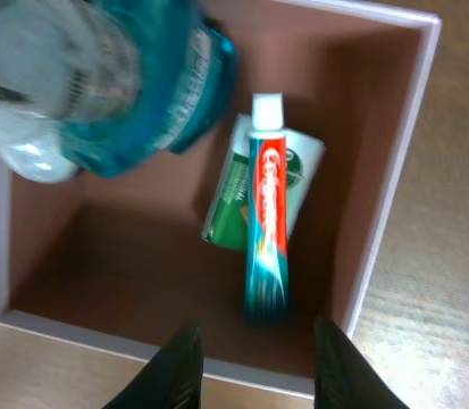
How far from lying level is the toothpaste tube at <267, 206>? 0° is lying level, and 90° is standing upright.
2°
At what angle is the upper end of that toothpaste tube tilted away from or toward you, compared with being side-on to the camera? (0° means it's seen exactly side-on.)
toward by 12°
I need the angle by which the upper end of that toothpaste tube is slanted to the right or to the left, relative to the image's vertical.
0°
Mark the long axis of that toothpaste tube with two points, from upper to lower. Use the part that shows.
<266, 94> and <267, 319>
